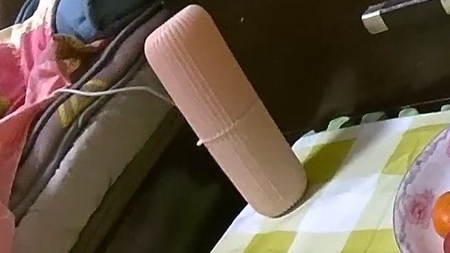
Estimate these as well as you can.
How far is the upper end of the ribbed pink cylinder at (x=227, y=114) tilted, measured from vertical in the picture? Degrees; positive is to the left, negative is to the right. 32
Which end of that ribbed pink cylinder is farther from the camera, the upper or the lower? Lower.
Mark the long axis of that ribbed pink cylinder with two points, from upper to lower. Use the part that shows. (x=171, y=17) and (x=290, y=209)
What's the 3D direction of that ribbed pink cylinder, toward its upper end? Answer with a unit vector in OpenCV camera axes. [-0.55, -0.79, -0.28]
